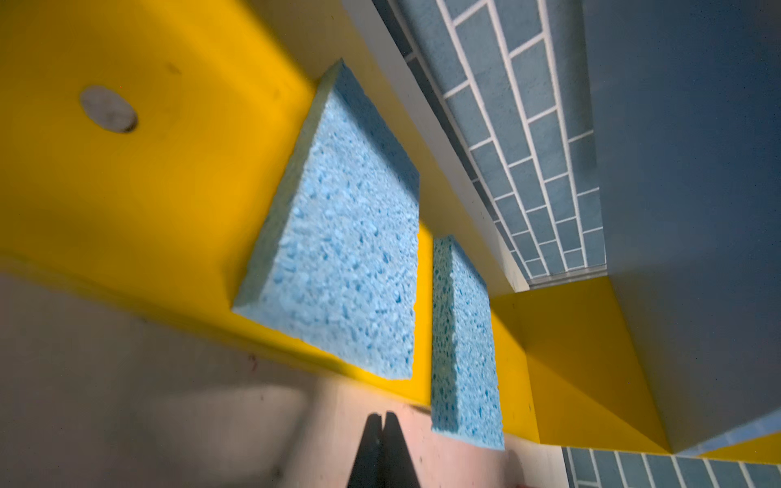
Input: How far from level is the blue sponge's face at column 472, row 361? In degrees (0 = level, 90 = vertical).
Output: 1 degree
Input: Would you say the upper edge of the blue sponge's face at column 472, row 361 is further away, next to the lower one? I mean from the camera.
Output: yep
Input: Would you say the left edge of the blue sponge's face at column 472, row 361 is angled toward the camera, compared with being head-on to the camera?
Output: yep
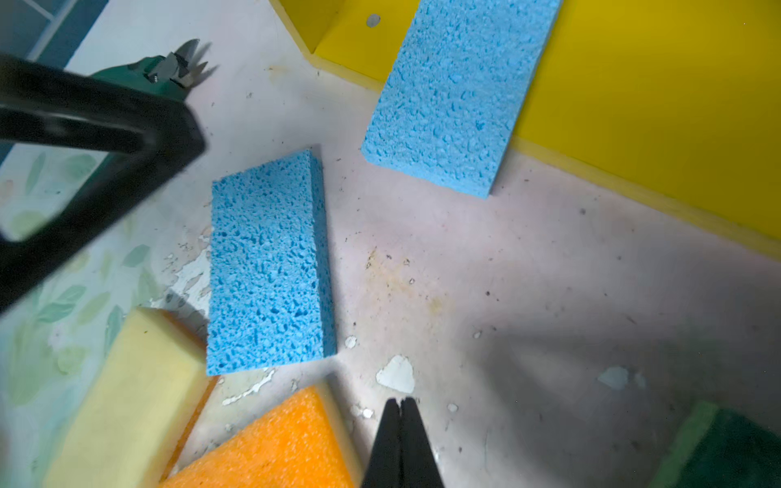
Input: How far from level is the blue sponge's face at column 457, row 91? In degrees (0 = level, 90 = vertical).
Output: 4 degrees
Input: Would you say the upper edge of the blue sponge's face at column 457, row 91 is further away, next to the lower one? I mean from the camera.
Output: yep
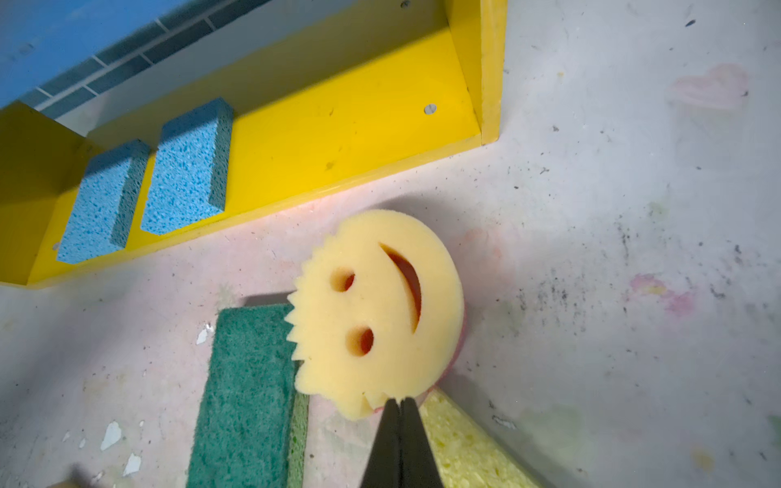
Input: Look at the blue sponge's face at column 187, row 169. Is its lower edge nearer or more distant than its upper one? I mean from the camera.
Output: nearer
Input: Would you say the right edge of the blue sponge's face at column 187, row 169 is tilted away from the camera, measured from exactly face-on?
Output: nope
